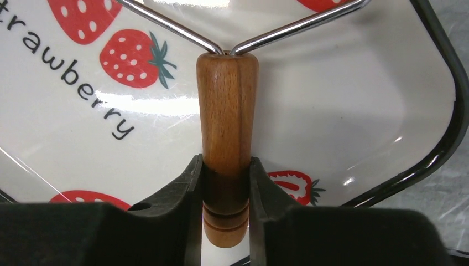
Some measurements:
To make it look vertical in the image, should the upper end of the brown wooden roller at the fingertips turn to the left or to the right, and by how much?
0°.
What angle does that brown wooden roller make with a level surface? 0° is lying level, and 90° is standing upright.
1°.
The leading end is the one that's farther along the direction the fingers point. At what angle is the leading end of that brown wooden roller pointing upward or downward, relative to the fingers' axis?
Upward by 63°.
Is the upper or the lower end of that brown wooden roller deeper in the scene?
The lower end.
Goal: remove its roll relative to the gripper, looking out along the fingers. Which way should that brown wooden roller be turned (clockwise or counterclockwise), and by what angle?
Turn it counterclockwise by 1°.
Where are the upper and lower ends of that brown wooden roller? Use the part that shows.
(x=226, y=53) and (x=227, y=247)
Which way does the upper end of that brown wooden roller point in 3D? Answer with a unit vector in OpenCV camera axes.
[0.01, -0.92, -0.40]
